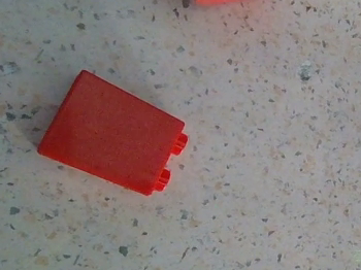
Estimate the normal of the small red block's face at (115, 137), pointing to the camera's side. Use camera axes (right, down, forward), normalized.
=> x=0.28, y=-0.01, z=-0.96
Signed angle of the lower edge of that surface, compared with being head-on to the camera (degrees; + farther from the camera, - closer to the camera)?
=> 0
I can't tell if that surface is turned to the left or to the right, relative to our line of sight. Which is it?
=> right
